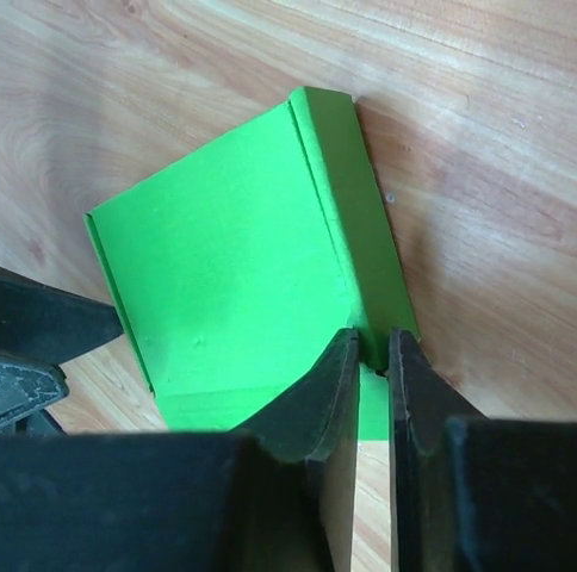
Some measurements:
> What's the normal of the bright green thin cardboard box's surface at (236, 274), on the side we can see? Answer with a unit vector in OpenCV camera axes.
(-0.65, 0.24, -0.72)
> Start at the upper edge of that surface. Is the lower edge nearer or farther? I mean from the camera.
farther
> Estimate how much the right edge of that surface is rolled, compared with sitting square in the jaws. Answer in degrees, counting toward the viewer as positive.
31
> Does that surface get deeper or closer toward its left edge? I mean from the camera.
deeper
